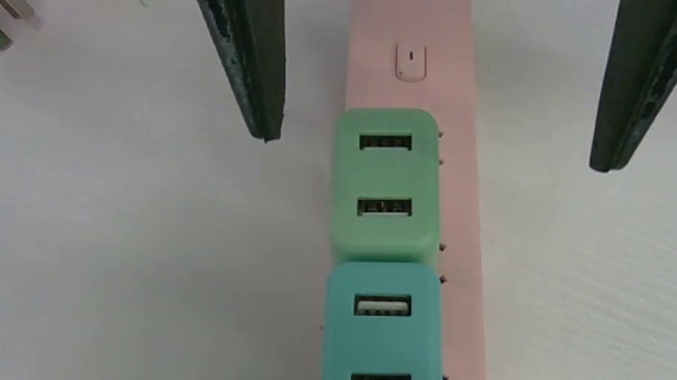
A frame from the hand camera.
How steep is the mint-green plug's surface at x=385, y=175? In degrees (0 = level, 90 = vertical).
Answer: 2°.
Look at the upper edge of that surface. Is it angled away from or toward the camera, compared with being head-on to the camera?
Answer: Away.
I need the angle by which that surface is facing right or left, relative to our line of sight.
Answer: 1° left.
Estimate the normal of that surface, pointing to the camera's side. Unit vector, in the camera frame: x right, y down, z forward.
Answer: (-0.08, -0.55, -0.83)
